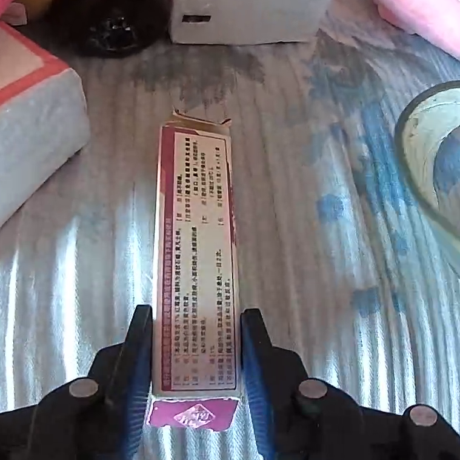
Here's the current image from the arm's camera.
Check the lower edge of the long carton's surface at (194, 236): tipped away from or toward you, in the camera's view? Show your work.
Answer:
Normal (right, down, forward): (0.29, -0.45, -0.84)
Result: toward
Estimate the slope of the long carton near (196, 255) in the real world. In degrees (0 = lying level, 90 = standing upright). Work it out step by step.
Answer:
Ends: lower (199, 396); upper (193, 113)
Axis, upper to lower (right, down, forward): (0.06, 0.89, -0.44)
Up: (0.23, -0.36, -0.91)
Result: 5 degrees
